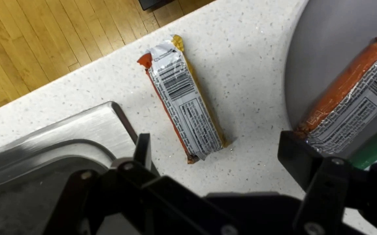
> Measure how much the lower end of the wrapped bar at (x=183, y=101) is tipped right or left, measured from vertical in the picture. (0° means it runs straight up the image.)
25 deg right
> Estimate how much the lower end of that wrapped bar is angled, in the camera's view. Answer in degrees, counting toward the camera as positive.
-9
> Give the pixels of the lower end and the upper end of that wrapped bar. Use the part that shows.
(x=209, y=157) and (x=156, y=44)
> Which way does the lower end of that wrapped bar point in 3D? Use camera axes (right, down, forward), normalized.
(0.41, 0.89, 0.22)
